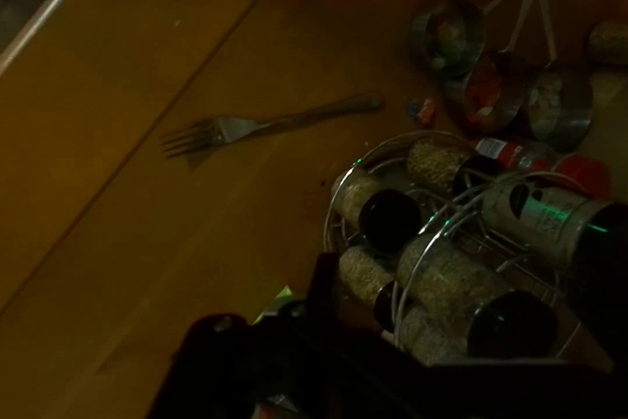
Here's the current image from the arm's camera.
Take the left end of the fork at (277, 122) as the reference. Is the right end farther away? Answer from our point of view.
yes

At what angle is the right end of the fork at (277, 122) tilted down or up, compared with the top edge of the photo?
up by 11°

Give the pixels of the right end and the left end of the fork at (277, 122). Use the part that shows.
(383, 100) and (161, 145)

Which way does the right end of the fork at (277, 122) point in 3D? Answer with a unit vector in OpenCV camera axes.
[0.93, -0.27, 0.25]

